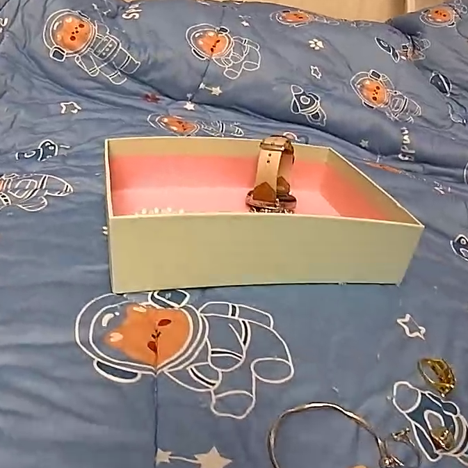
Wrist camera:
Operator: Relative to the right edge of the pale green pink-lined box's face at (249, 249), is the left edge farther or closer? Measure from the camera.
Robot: Closer.
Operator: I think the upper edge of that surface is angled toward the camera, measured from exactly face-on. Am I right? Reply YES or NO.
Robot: YES
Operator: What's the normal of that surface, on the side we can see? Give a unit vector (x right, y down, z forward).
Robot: [0.26, 0.47, -0.84]
